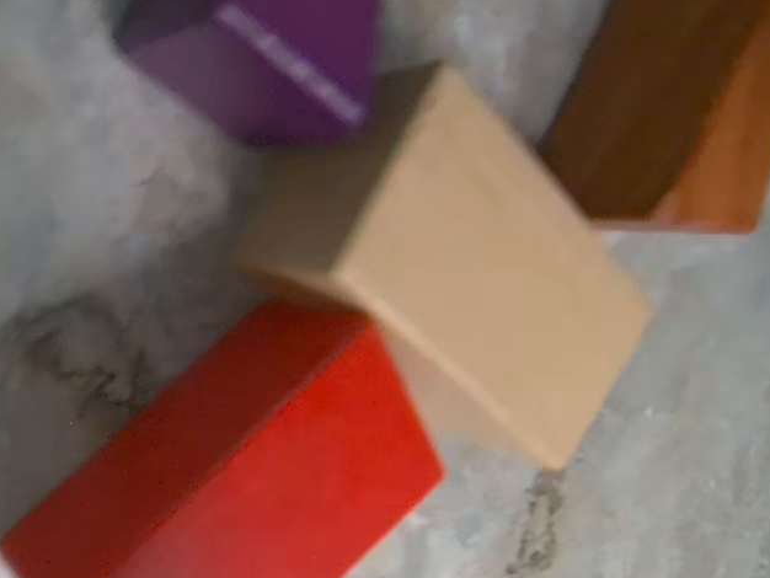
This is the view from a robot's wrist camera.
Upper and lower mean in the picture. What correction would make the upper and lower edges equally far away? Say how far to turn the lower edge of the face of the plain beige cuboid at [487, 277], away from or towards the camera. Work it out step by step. Normal (right, down, forward): [0.64, 0.10, -0.76]
Result: Turn it 9 deg towards the camera.
